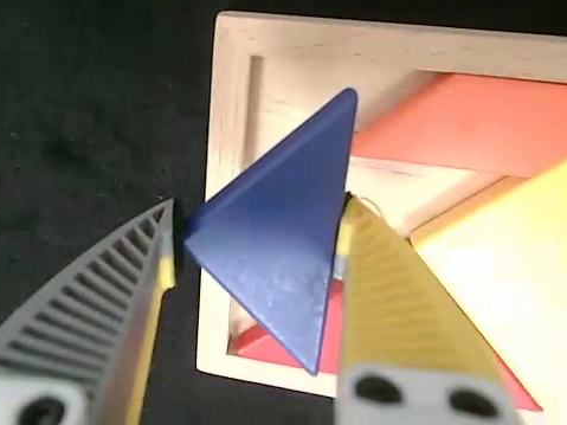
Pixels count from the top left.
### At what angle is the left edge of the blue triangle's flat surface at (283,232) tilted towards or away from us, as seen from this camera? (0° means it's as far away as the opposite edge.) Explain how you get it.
Normal (right, down, forward): x=0.05, y=0.47, z=-0.88
Result: 3 degrees towards

